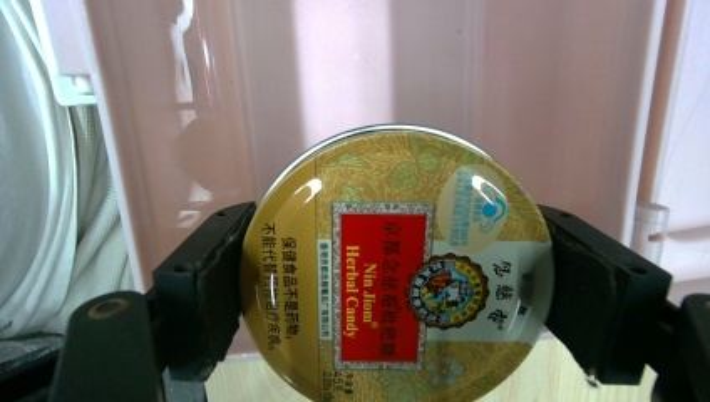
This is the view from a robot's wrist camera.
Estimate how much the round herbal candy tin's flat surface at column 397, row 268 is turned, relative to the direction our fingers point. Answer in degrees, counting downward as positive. -7
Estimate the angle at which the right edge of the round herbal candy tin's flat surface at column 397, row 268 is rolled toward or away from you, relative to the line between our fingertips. 0°.
